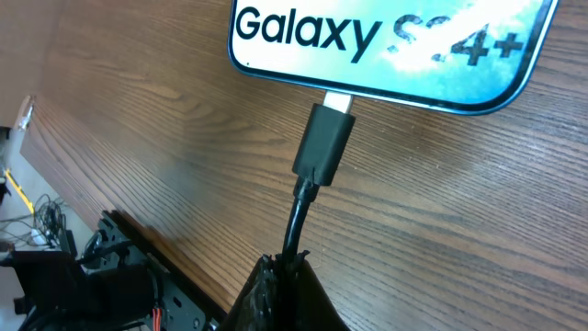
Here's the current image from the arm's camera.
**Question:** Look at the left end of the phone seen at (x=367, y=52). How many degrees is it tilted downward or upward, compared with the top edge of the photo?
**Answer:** 3 deg up

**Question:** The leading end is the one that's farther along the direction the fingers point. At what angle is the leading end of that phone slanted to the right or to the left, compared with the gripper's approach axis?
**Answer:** 60 deg left

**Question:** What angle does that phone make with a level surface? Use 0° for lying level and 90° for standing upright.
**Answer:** 3 deg

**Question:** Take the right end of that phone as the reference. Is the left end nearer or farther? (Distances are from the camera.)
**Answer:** farther

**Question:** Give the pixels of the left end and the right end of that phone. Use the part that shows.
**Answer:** (x=228, y=45) and (x=536, y=63)

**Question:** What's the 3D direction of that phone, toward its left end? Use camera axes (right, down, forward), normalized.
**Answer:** x=-0.87, y=-0.23, z=0.44

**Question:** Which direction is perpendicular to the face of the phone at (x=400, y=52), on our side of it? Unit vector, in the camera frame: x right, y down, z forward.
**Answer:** x=-0.47, y=0.10, z=-0.88

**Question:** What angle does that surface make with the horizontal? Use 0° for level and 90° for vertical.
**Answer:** 11 deg

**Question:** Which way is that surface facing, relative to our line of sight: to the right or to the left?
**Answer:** left

